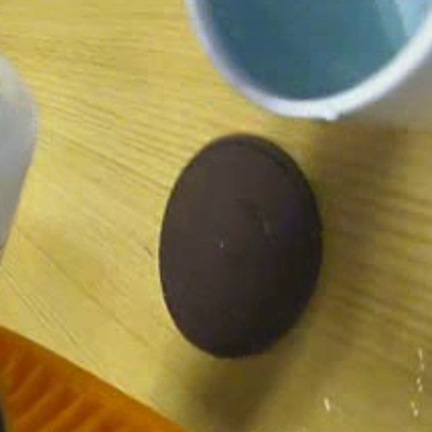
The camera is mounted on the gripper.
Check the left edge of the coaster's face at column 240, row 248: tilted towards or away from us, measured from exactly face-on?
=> away from us
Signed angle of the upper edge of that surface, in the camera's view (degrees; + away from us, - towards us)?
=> -4
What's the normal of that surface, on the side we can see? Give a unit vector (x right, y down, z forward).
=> x=-0.73, y=0.02, z=-0.68
